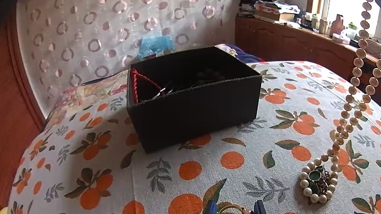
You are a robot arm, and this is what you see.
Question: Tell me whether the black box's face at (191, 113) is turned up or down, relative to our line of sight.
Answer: Down

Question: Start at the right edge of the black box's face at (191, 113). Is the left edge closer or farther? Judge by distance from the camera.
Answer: Closer

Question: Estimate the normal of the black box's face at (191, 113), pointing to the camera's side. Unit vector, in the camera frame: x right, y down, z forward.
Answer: [0.29, 0.50, -0.81]

